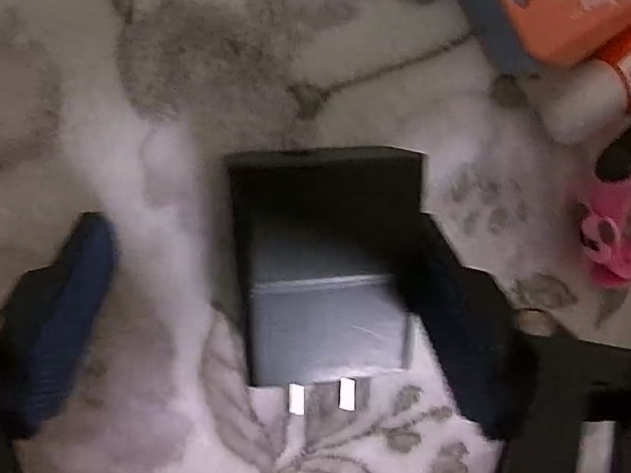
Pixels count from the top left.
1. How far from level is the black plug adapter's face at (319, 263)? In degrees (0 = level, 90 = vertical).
12°
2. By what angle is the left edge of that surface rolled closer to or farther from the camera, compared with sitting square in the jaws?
0°
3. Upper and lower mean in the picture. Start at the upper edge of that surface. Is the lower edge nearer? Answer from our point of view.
No
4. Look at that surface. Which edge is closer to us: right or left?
Left
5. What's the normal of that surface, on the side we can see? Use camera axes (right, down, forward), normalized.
[0.13, 0.37, -0.92]
